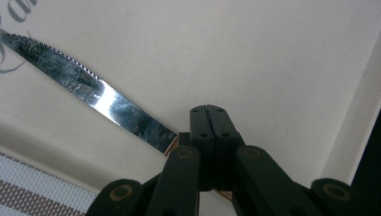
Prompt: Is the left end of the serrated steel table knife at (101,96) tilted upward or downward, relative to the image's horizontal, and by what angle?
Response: upward by 34 degrees

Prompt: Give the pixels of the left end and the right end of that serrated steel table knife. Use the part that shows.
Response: (3,29) and (170,144)

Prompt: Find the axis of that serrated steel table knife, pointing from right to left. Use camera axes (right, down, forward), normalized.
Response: (-0.81, -0.58, -0.10)

